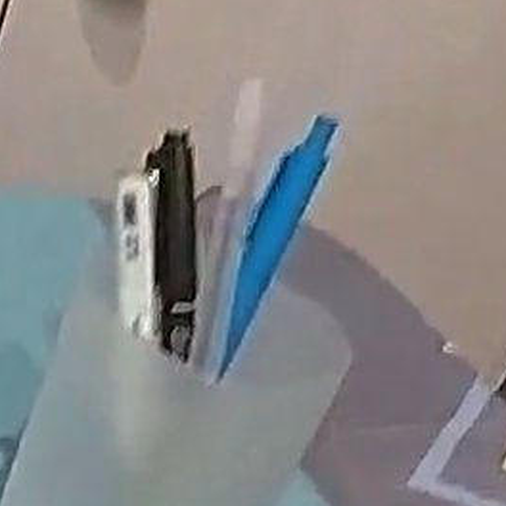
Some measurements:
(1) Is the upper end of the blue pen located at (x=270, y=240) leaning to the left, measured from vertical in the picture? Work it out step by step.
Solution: Ends: upper (x=323, y=112); lower (x=214, y=366)
Result: no
